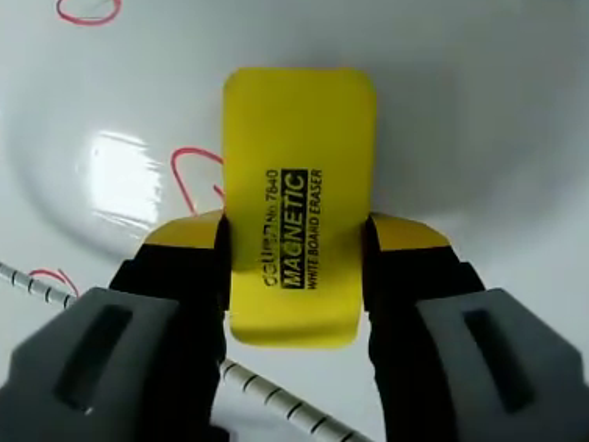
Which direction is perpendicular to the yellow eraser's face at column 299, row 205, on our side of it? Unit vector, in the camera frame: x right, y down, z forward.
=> x=-0.02, y=0.33, z=-0.94
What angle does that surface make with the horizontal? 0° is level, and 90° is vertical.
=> 1 degree
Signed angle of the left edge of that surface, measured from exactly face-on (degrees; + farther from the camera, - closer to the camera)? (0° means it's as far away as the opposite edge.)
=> 0
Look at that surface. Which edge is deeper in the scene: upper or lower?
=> the lower edge
